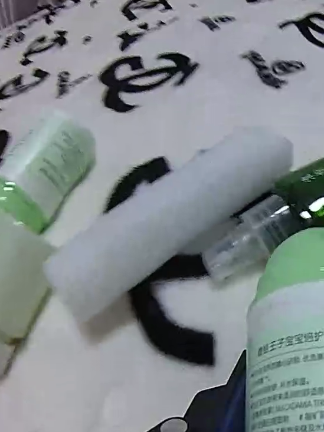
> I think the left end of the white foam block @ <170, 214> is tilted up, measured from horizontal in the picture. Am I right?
no
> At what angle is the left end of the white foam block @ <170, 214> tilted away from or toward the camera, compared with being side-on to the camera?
toward the camera by 7 deg
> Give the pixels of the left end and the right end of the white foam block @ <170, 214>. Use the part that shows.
<61, 300> and <288, 138>
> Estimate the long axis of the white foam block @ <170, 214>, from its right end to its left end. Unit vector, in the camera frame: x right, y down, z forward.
x=-0.82, y=0.56, z=-0.09
